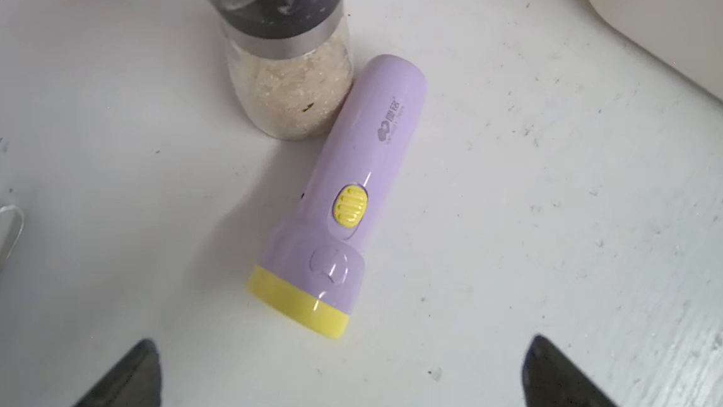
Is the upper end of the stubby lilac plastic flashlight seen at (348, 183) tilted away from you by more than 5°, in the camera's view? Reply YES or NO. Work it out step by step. Ends: upper (401, 58); lower (291, 318)
Axis, lower to upper (right, down, forward): (0.39, -0.89, 0.23)
Result: YES
